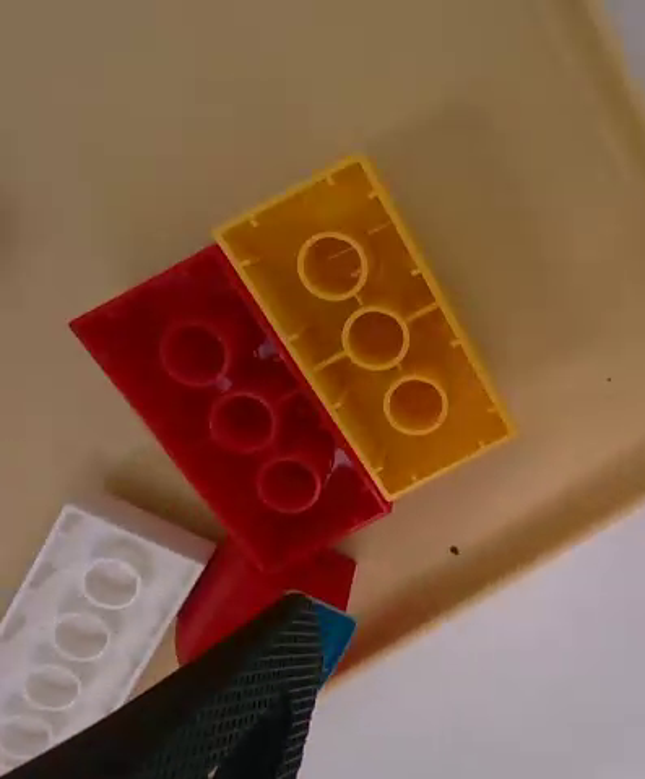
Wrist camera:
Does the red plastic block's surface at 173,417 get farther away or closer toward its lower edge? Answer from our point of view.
farther away
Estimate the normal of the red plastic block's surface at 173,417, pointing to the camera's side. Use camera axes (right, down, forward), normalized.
(-0.06, 0.14, -0.99)
